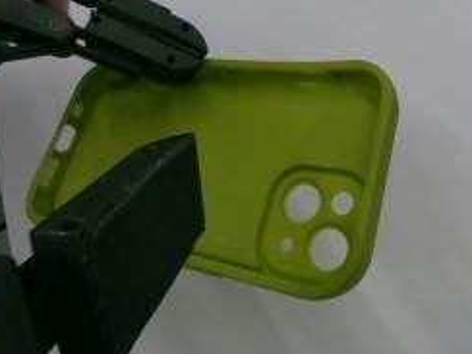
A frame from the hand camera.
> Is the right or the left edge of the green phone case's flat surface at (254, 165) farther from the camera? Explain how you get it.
Normal (right, down, forward): [-0.57, -0.24, -0.78]
Result: Left
